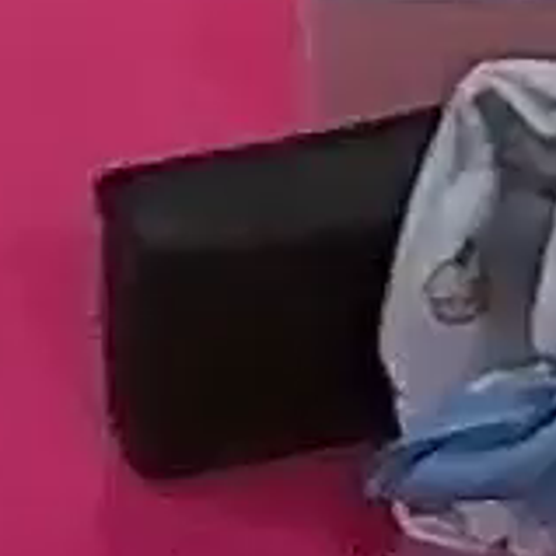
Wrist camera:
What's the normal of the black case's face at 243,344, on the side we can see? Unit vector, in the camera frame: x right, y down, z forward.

x=0.25, y=0.53, z=-0.81

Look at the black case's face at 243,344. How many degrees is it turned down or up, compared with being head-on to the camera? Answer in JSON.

{"direction": "down", "degrees": 34}

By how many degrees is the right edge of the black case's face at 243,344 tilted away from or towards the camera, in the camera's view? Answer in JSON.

{"direction": "away", "degrees": 17}

